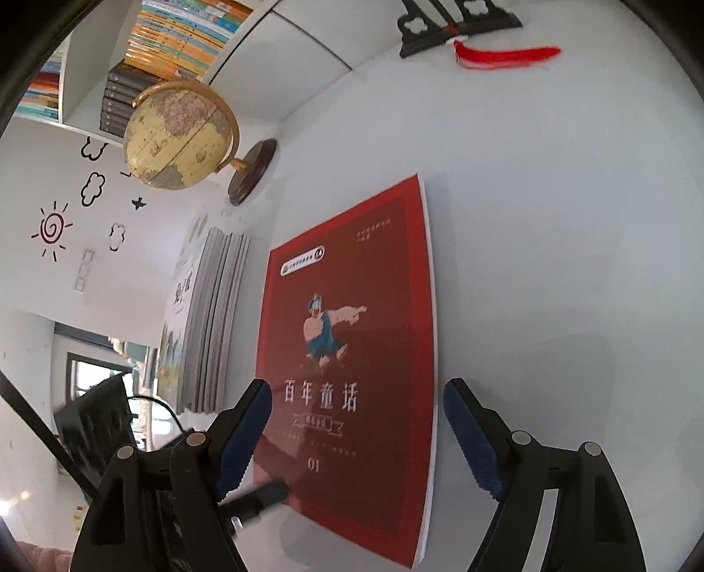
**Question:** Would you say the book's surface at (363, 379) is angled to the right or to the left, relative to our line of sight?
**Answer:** to the left

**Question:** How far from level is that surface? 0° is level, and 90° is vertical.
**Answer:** 0°

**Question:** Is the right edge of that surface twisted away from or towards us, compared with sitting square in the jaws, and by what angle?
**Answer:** 41° towards us

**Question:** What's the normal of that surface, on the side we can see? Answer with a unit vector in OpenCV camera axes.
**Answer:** (-0.66, -0.30, -0.69)

